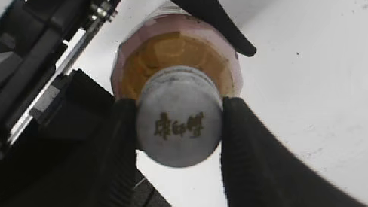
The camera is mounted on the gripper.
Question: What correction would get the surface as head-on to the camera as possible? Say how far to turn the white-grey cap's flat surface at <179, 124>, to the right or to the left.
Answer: Turn it 2 degrees right.

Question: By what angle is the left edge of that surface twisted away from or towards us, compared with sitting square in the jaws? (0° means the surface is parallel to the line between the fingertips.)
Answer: 3 degrees away.

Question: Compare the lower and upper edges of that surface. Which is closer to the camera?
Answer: Upper.

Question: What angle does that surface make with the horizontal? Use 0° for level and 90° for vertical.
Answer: 4 degrees.

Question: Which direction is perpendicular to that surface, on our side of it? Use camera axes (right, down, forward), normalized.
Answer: [-0.02, 0.21, -0.98]

